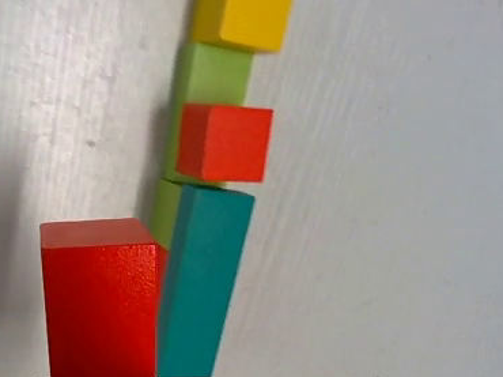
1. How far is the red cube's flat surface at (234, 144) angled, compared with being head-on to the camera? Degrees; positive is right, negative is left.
27
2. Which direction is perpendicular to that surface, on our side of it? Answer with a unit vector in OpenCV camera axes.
(0.48, 0.14, -0.86)
